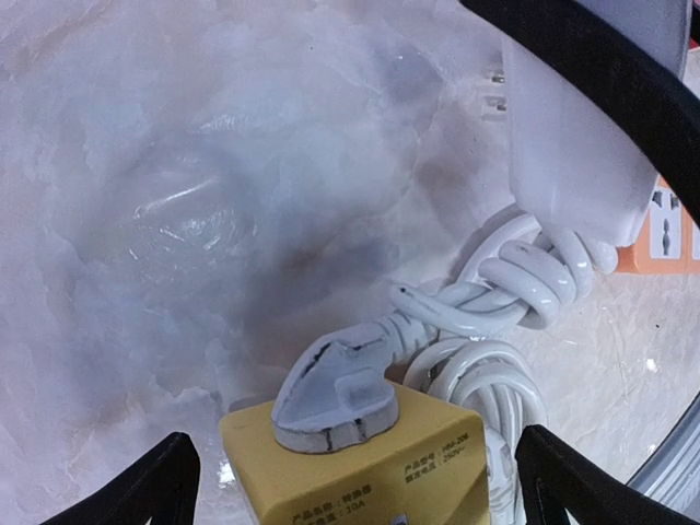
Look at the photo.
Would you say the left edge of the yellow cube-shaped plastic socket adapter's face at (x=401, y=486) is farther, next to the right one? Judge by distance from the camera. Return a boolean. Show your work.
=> Normal (right, down, forward): x=0.34, y=-0.09, z=-0.94
Result: False
